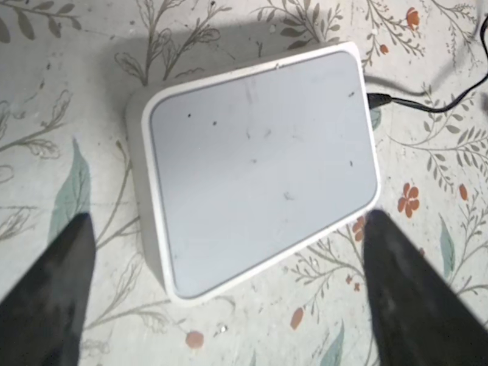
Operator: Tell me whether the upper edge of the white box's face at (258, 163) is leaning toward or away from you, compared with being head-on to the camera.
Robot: Toward
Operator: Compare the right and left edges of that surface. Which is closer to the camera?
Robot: Left
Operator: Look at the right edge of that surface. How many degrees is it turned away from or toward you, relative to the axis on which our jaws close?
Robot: Away by 28 deg
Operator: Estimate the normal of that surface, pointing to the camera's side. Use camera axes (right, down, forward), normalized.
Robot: (0.51, 0.23, -0.83)
